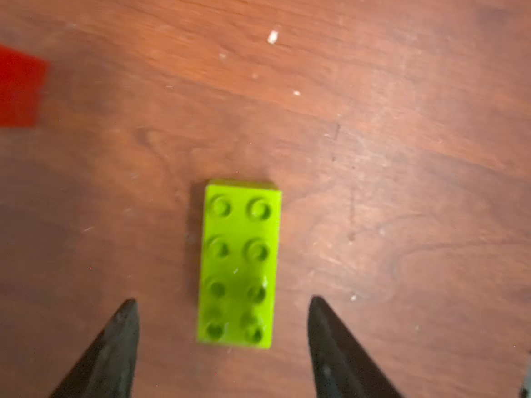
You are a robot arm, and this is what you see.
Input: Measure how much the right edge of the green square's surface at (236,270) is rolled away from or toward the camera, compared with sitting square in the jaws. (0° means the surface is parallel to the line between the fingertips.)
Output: Toward by 4 degrees.
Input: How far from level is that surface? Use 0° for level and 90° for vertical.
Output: 3 degrees.
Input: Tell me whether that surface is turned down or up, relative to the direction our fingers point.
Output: Up.
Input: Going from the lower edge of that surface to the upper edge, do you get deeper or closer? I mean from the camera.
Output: Closer.
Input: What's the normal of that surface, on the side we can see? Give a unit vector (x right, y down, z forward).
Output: (0.05, 0.18, -0.98)
